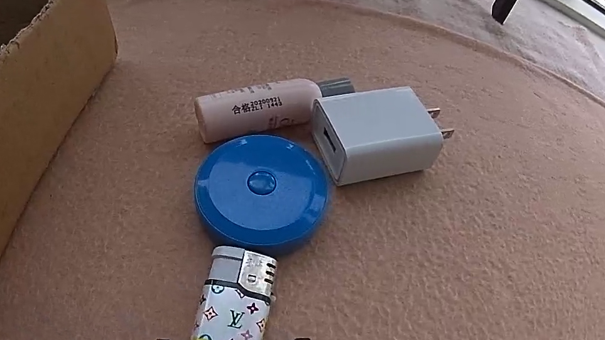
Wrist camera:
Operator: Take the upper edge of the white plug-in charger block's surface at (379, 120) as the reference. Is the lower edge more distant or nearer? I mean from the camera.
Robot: Nearer.
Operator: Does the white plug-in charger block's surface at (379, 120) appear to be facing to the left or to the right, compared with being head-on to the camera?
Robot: Right.
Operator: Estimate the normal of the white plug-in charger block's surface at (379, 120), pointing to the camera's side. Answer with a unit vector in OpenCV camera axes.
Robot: [0.11, -0.58, -0.81]
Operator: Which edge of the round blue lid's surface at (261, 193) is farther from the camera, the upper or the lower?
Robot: Upper.
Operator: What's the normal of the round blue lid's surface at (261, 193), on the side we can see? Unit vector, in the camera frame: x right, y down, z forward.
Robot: [0.13, -0.56, -0.82]
